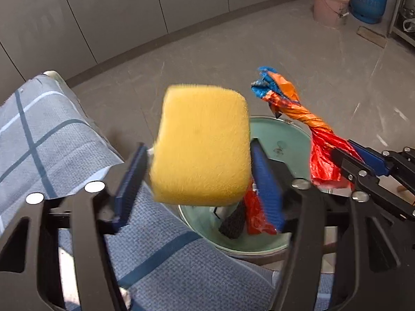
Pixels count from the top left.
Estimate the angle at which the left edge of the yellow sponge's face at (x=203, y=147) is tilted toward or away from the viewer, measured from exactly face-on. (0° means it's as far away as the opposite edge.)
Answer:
toward by 2°
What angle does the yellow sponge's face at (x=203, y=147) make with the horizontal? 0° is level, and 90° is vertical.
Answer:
11°
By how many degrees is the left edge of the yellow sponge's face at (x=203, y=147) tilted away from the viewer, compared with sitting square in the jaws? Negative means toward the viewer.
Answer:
1
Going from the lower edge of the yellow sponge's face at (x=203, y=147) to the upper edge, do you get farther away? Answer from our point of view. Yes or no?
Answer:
yes
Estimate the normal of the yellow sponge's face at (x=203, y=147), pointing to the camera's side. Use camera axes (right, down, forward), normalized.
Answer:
x=0.05, y=-0.33, z=-0.94
